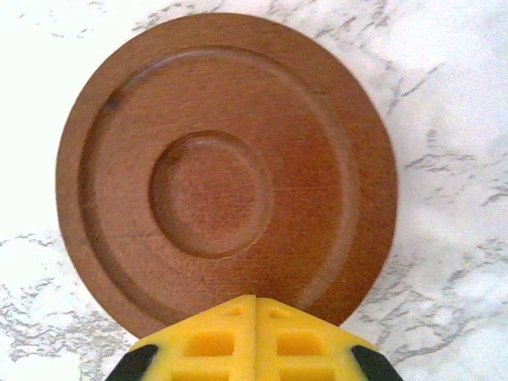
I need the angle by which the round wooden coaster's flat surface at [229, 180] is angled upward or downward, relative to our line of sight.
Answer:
4° downward
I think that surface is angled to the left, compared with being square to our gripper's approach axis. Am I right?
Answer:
yes
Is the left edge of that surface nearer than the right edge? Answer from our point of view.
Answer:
no
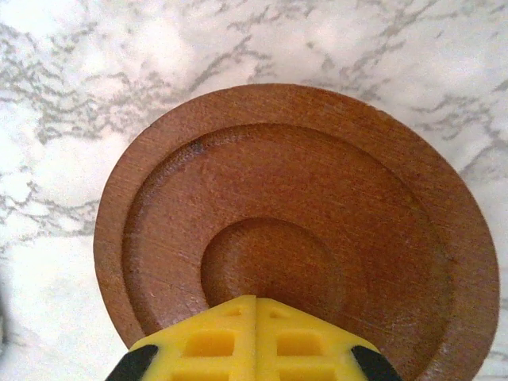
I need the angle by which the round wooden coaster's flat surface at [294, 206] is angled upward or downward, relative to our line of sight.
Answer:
20° downward
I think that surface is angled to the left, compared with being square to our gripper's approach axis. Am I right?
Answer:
yes
